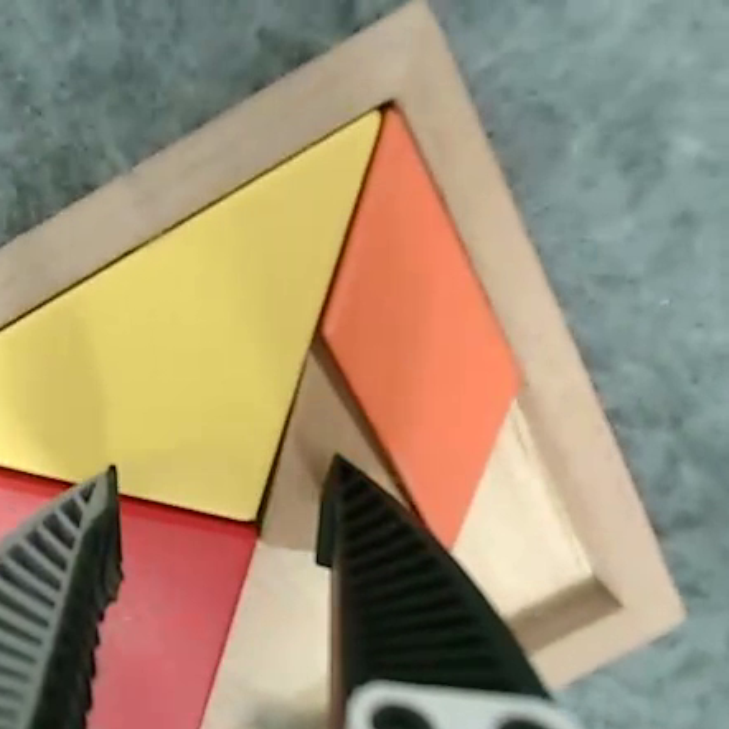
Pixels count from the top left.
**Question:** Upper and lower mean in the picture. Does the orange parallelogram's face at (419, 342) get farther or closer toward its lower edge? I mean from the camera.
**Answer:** Farther.

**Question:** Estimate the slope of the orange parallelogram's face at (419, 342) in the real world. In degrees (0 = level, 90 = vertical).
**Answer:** 10 degrees.

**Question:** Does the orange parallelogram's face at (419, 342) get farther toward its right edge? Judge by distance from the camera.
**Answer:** Yes.

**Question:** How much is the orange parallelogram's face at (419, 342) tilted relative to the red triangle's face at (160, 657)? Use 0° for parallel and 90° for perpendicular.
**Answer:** 9 degrees.

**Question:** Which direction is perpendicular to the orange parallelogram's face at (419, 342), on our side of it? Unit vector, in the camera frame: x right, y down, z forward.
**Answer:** x=0.39, y=0.28, z=-0.87

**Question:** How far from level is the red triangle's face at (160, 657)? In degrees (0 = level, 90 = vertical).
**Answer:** 2 degrees.

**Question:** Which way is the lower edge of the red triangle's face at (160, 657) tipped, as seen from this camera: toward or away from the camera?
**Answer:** Away.

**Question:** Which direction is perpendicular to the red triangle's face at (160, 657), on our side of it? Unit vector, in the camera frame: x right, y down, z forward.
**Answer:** x=0.25, y=0.32, z=-0.91

